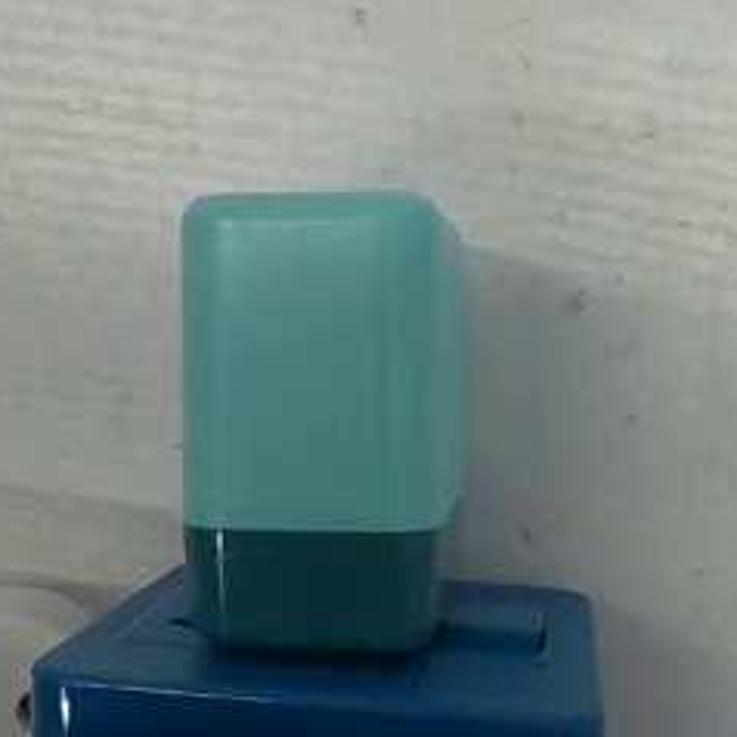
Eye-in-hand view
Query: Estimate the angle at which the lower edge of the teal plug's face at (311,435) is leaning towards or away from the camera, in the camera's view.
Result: Away by 4 degrees.
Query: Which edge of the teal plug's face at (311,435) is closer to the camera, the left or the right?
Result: Right.
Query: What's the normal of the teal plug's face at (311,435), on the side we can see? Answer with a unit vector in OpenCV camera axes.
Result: [-0.14, 0.02, -0.99]
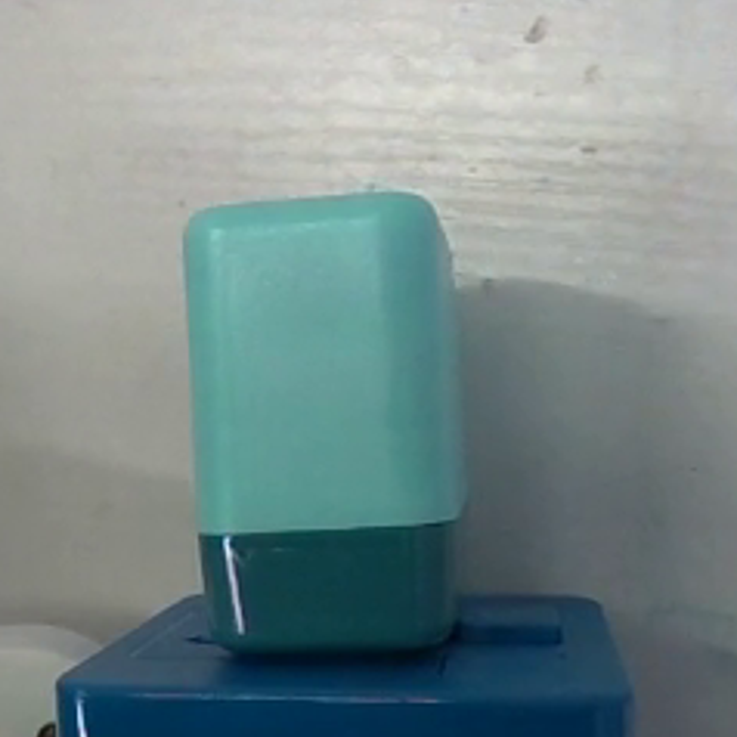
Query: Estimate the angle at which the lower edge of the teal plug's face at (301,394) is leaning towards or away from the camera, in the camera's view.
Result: Towards by 5 degrees.
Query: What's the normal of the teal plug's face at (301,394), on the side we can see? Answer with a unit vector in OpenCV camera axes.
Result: [-0.11, -0.11, -0.99]
